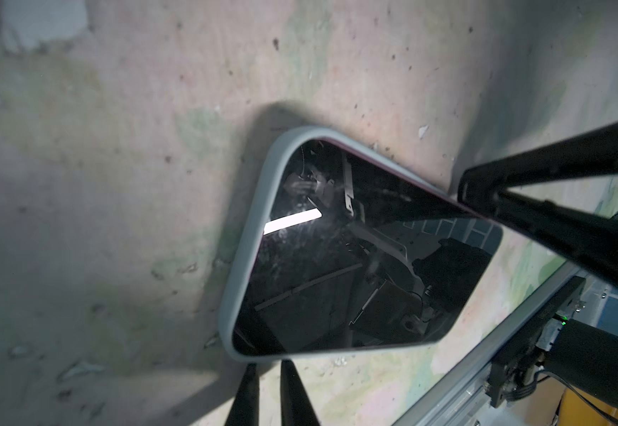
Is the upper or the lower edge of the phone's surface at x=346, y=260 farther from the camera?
the lower edge
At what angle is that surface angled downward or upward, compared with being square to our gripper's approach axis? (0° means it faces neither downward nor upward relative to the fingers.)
upward by 8°
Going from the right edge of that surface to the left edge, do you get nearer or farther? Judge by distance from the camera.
nearer
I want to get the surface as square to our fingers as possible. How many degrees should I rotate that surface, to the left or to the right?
turn it to the left by 24°
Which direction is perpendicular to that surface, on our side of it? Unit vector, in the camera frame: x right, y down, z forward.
x=0.56, y=0.23, z=-0.80
